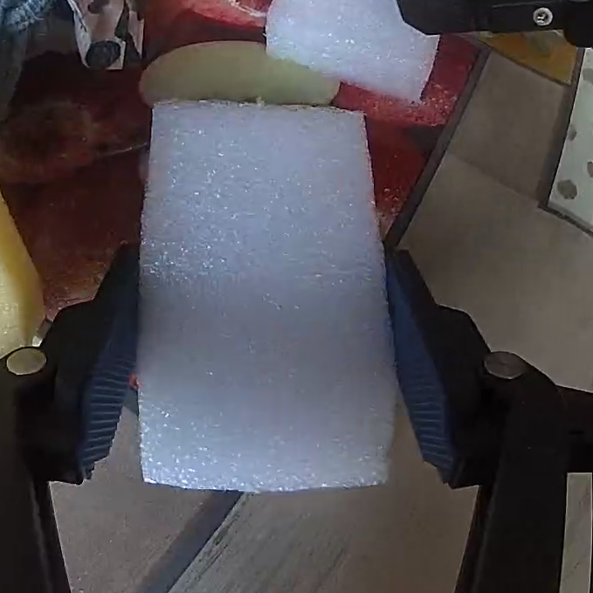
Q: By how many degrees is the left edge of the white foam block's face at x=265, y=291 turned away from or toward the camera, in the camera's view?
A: Toward by 4°
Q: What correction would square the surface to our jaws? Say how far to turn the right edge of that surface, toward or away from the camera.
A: Turn it toward the camera by 2°
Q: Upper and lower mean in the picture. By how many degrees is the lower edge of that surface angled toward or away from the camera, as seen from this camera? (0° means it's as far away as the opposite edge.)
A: Toward by 16°
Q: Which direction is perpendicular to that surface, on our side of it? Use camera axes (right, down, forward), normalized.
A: x=0.11, y=-0.27, z=-0.96
